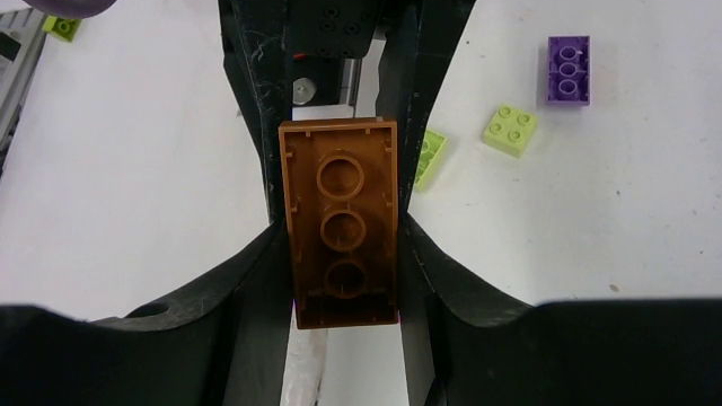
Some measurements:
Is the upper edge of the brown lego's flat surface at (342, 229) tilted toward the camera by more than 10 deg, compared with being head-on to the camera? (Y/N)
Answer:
Y
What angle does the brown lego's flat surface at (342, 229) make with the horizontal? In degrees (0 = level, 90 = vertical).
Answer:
41 deg.
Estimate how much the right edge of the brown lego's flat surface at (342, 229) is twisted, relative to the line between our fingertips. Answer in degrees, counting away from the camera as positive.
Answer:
2
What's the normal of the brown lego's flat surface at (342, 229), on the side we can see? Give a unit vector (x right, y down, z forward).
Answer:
x=0.03, y=0.31, z=-0.95
